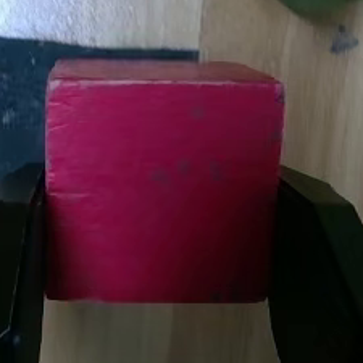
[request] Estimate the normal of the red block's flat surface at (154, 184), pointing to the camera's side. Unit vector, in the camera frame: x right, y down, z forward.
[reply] x=0.14, y=0.26, z=-0.95
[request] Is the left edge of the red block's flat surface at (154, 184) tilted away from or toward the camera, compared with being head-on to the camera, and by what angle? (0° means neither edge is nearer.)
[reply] Toward the camera by 6 degrees.
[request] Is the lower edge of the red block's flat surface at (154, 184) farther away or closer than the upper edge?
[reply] Farther away.
